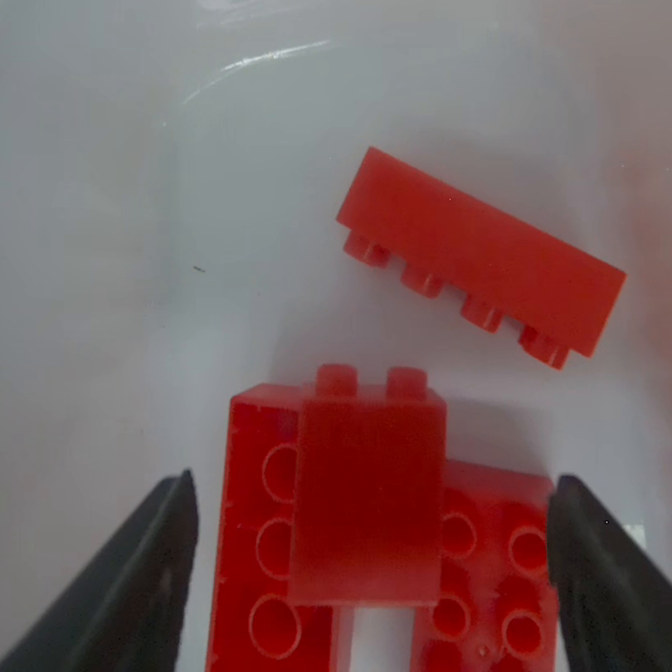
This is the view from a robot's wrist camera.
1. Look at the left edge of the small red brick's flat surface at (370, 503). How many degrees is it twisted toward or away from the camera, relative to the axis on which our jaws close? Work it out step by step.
Normal (right, down, forward): (-0.01, 0.10, -1.00)
Line between the fingertips: (1.00, 0.00, -0.05)
Result: Toward by 2°.
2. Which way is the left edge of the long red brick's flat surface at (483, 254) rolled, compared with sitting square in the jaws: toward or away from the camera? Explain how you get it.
Normal (right, down, forward): (-0.24, 0.11, -0.97)
Line between the fingertips: (1.00, 0.00, -0.05)
Result: Away.
